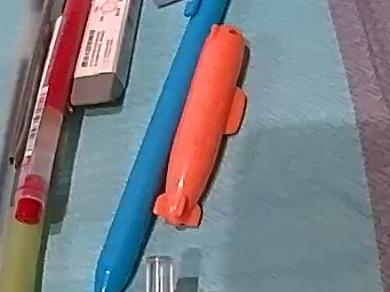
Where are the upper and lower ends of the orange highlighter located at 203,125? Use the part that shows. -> 231,26 and 175,225
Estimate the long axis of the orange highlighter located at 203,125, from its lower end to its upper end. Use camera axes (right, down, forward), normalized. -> (0.25, -0.89, 0.39)
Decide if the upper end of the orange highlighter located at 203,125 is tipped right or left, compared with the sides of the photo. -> right
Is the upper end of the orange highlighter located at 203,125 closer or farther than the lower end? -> farther
